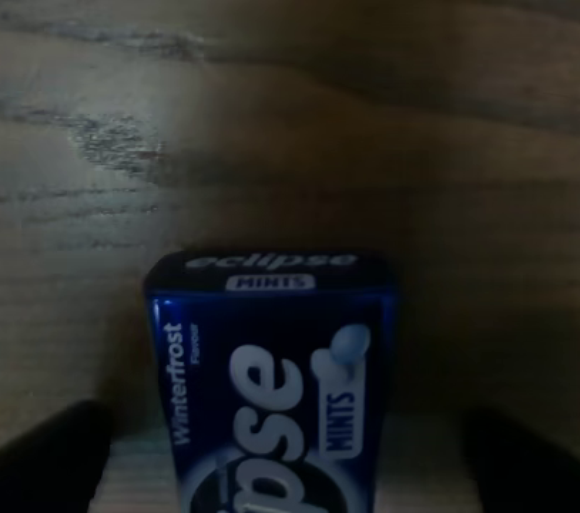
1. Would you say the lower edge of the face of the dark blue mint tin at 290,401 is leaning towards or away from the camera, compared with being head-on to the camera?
Away from the camera.
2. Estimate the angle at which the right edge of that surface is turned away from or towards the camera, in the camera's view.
Towards the camera by 2 degrees.
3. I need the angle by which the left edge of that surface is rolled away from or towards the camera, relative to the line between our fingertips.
Towards the camera by 3 degrees.
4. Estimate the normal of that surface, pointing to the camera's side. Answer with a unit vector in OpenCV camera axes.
[-0.03, 0.27, -0.96]
